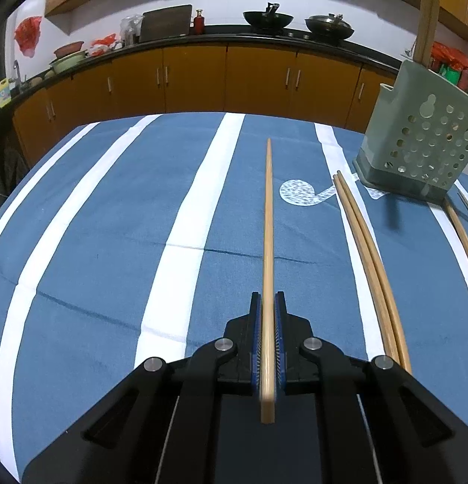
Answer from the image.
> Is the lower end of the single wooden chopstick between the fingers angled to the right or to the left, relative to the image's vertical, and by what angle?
0 degrees
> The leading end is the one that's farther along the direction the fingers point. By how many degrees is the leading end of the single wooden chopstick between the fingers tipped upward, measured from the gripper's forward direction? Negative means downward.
30
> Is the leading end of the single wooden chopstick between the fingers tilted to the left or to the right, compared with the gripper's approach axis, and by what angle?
To the right by 1 degree
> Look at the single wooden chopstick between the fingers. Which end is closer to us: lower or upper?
The lower end
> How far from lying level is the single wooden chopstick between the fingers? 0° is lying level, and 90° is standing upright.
6 degrees
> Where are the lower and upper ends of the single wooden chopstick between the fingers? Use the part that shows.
column 267, row 423 and column 269, row 139
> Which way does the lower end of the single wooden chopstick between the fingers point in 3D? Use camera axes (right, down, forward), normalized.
(-0.11, 0.72, -0.69)
